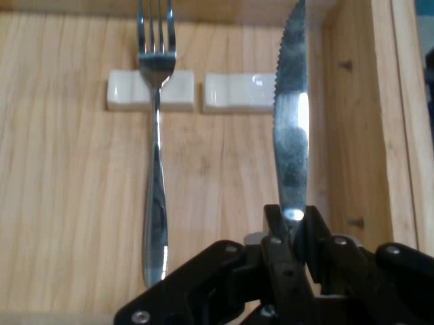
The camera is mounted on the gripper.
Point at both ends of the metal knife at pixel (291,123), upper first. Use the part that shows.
(294,0) and (289,239)

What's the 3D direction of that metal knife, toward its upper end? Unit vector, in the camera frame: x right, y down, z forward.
[0.01, -1.00, -0.03]

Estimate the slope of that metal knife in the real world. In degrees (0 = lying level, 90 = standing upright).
19 degrees.

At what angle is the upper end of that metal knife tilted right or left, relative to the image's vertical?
1 degree right.

